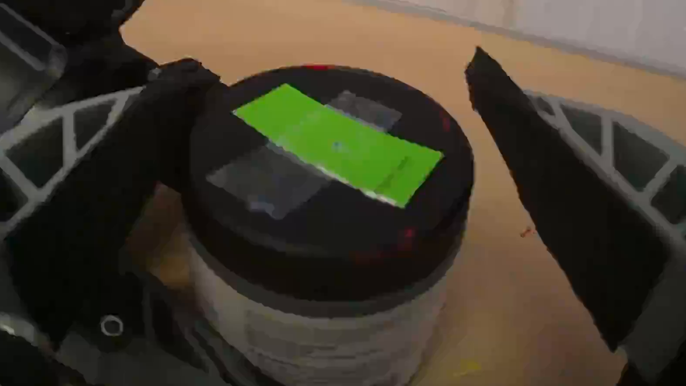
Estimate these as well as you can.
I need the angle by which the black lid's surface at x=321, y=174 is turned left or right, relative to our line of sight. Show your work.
Normal (right, down, forward): [0.08, -0.63, -0.77]
Result: 4 deg right

